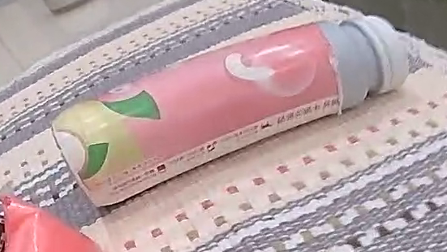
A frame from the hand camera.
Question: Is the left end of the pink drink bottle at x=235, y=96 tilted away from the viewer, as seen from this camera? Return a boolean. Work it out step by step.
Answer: Ends: left x=72, y=172; right x=405, y=41
Axis, right to left (right, down, forward): [-0.89, 0.41, -0.20]
Result: false

